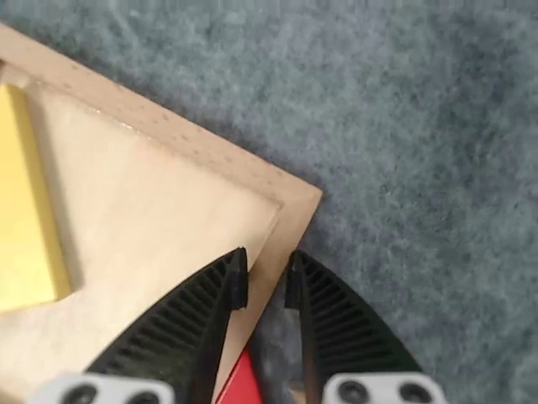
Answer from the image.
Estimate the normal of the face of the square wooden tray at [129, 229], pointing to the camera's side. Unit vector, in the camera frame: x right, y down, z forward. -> (0.03, 0.07, -1.00)
